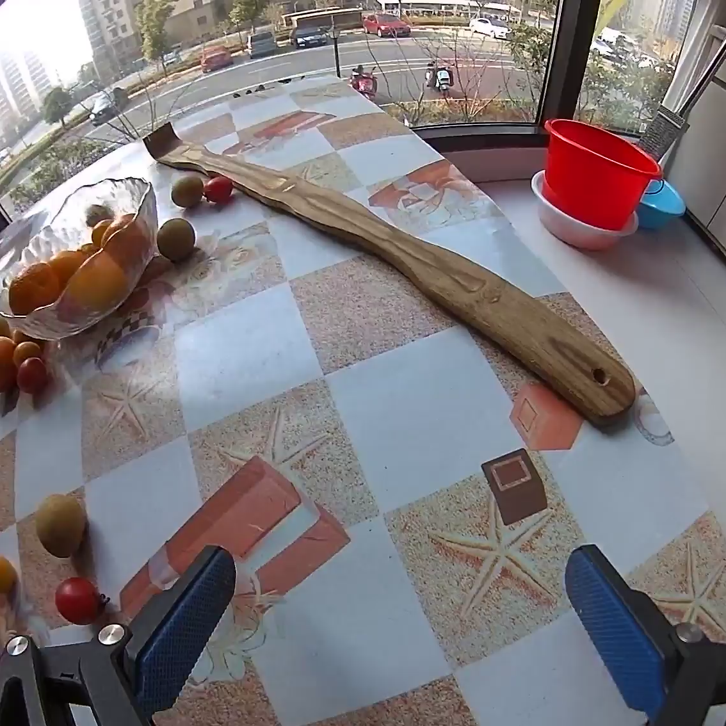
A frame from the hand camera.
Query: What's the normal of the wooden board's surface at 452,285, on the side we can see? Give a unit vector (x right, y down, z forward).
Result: [-0.11, -0.54, -0.84]
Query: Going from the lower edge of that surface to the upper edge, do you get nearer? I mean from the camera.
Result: No.
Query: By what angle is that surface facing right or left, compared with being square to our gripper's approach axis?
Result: Left by 2°.
